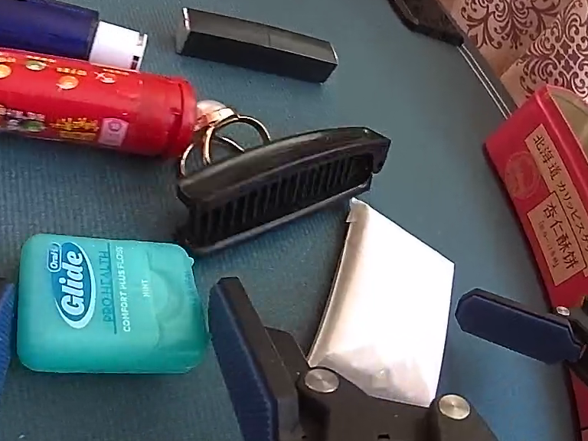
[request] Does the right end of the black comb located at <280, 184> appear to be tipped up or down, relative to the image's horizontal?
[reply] up
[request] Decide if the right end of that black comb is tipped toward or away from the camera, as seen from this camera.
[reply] away
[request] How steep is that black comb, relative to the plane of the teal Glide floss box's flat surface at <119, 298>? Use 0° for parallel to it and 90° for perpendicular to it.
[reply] 5°
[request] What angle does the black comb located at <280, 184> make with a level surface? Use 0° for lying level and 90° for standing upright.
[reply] 5°
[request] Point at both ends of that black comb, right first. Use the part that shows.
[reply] <390, 141> and <168, 224>
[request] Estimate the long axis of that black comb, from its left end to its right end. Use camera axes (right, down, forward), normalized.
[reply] (0.74, -0.31, 0.60)
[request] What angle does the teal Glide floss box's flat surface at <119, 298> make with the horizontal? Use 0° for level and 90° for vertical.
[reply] 0°
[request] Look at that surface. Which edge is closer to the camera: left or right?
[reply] left
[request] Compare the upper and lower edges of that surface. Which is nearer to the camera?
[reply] lower
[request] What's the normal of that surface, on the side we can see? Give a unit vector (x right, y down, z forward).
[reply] (0.51, -0.47, -0.72)
